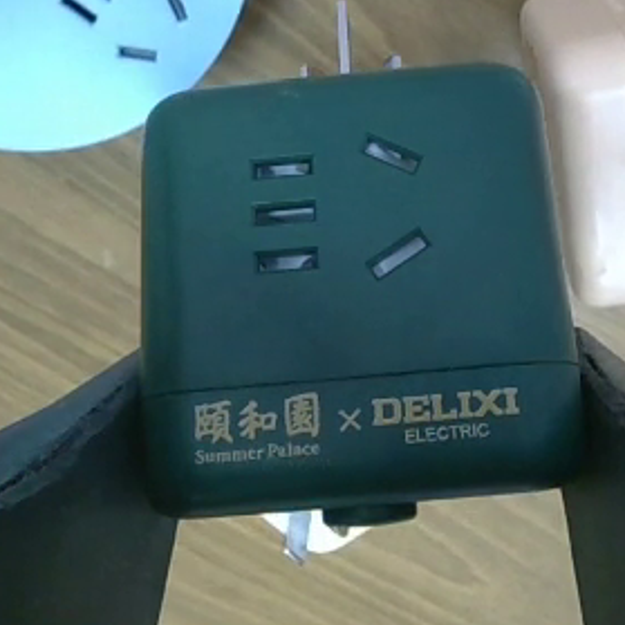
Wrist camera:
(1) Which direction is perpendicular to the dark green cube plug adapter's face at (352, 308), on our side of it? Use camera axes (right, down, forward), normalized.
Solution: x=-0.11, y=-0.14, z=-0.98
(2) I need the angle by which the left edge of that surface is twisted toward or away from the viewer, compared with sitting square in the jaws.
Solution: 0°.
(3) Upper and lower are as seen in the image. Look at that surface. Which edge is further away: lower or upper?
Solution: Upper.
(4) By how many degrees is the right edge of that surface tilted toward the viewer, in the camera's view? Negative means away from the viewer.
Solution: 4
